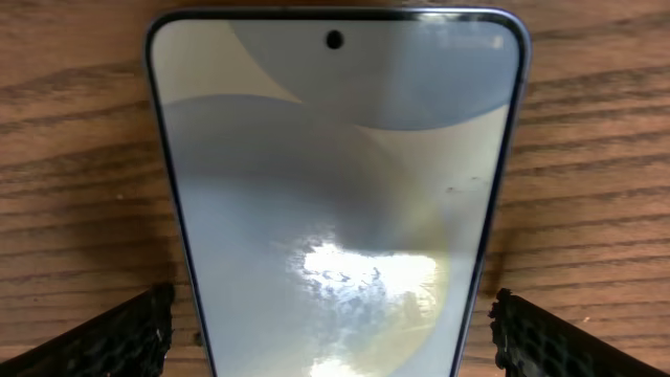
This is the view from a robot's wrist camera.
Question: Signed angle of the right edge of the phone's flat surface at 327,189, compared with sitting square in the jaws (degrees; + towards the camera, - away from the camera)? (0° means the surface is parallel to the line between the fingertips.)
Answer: -1

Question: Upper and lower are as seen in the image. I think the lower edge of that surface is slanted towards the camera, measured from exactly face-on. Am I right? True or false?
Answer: false

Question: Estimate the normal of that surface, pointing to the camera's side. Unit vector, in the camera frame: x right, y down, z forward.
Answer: x=0.01, y=0.39, z=-0.92

